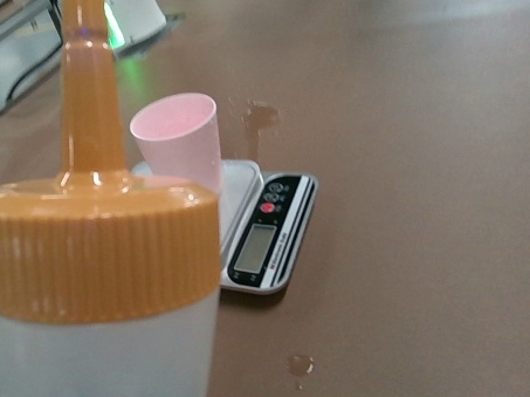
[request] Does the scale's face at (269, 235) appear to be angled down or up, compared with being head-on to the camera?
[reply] Up.
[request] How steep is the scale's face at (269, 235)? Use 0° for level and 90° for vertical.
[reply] 2°.
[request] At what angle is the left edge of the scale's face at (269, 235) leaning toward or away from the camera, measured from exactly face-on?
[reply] Away from the camera by 9°.
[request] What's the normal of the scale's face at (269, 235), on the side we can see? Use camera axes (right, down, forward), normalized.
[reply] x=-0.13, y=-0.75, z=-0.65
